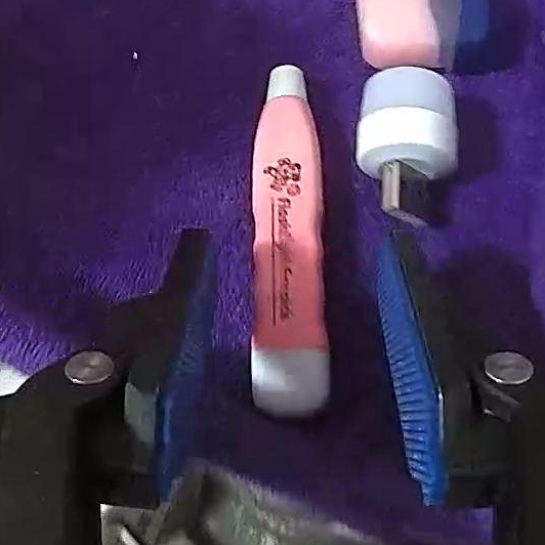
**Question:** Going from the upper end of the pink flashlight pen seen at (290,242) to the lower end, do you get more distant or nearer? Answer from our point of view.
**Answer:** Nearer.

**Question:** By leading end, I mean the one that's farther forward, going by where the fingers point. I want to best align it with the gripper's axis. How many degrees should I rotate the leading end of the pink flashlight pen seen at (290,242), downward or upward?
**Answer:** Turn it 39 degrees down.

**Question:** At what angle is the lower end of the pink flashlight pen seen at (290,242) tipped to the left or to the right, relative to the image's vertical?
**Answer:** 1 degree right.

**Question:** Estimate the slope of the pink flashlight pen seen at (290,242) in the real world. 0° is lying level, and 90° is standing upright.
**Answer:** 2 degrees.

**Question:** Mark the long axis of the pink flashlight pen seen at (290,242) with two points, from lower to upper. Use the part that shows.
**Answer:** (295,417) and (286,66)

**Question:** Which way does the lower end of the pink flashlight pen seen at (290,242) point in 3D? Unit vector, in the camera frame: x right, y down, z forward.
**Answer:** [0.01, 0.94, -0.33]

